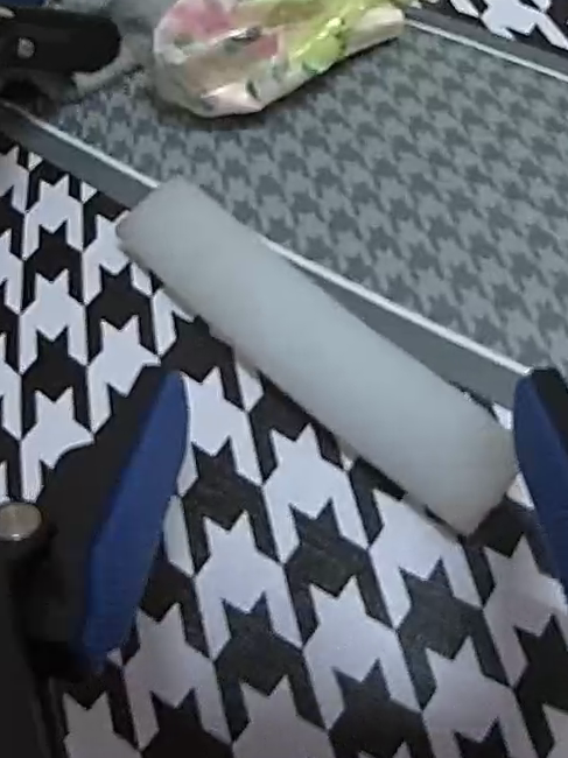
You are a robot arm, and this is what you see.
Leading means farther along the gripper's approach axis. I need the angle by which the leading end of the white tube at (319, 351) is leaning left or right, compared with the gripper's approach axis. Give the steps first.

Ends: left (142, 197); right (502, 497)
Axis, right to left (right, down, forward): [-0.67, -0.60, 0.44]
Fingers: [0.08, -0.49, 0.87]
Result: left by 49 degrees

